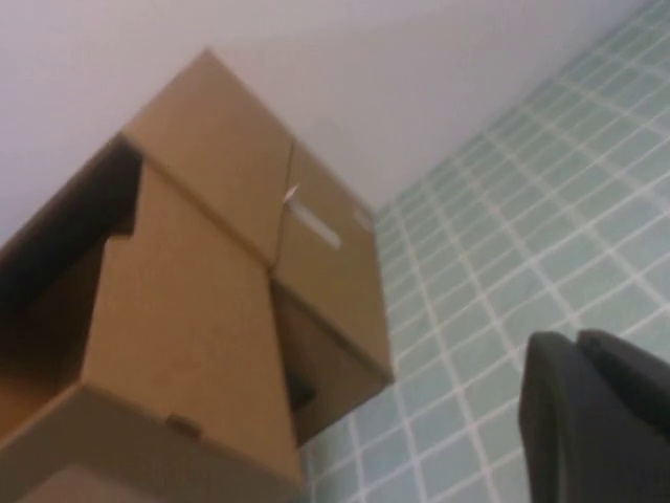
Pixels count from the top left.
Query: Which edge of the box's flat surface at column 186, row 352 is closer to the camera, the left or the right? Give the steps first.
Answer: Normal (right, down, forward): [0.77, -0.59, -0.27]
Result: the left edge
